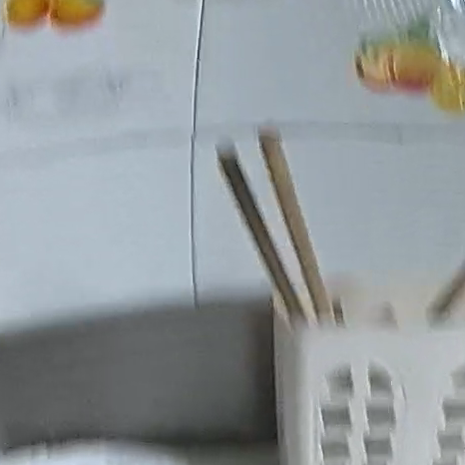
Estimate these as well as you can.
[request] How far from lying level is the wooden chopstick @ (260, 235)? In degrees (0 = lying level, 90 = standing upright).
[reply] 62°
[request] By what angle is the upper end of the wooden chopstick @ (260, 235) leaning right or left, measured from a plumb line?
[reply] left by 21°
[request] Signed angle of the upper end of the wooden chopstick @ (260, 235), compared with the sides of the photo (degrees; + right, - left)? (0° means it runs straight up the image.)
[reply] -24
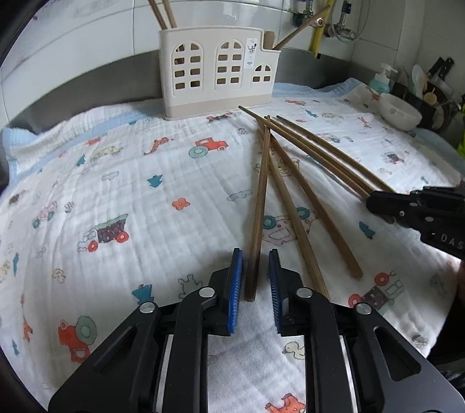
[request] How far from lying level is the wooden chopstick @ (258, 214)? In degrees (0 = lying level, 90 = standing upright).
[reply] 2°
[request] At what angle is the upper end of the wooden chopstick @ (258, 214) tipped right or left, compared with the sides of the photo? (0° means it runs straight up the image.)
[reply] right by 7°
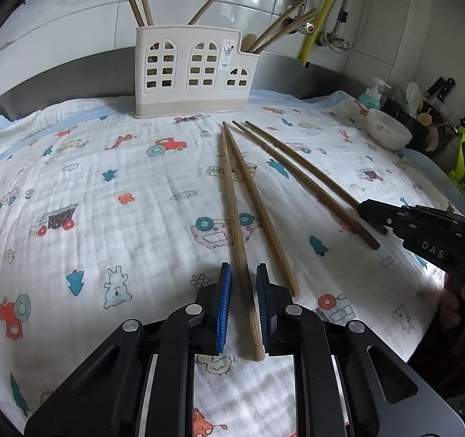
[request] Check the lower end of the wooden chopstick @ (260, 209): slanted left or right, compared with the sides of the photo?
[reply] right
